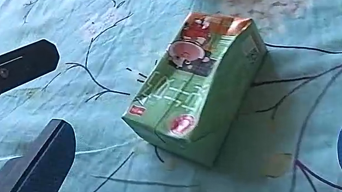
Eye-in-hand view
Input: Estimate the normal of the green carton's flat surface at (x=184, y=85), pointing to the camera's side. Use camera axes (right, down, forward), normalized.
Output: x=-0.48, y=-0.49, z=-0.73
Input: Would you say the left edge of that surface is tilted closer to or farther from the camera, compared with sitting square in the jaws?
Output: farther
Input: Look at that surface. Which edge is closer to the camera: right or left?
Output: right
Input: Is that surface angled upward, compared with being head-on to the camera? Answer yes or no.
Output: yes
